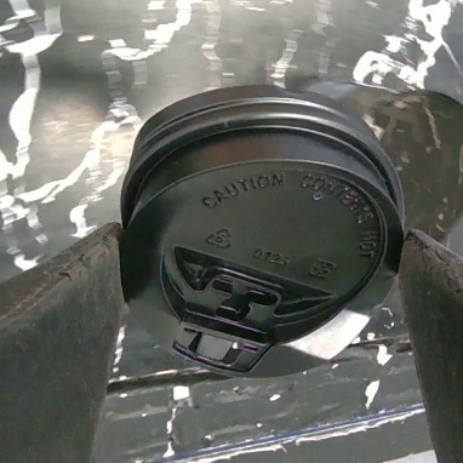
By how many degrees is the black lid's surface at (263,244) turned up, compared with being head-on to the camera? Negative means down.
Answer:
-39
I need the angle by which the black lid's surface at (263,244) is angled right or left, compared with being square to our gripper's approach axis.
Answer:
right by 5 degrees
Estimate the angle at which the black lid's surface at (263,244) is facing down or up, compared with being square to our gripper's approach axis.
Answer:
up by 19 degrees
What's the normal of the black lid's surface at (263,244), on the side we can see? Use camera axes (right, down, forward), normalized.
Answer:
x=0.02, y=0.60, z=-0.80
